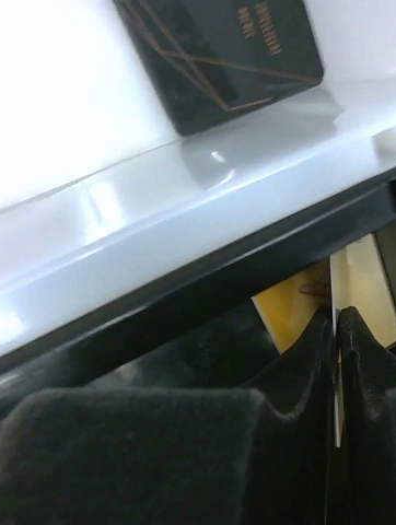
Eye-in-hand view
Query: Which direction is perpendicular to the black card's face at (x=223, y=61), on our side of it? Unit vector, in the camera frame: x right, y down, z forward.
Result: [0.17, 0.35, -0.92]
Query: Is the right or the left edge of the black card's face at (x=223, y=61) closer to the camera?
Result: Left
